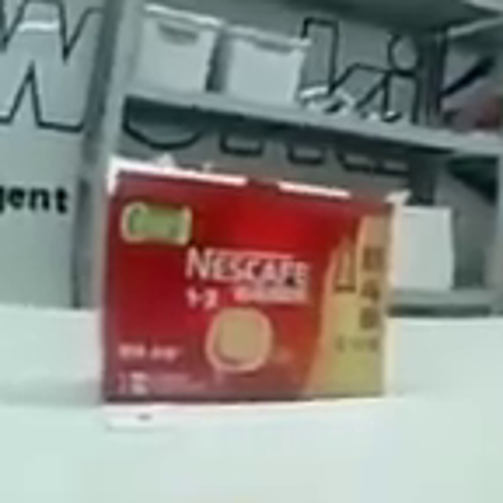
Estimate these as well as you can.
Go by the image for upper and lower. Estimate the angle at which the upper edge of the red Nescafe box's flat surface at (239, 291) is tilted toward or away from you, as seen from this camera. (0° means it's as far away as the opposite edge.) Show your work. Normal (right, down, forward): (0.31, 0.08, -0.95)
Result: toward me by 7°
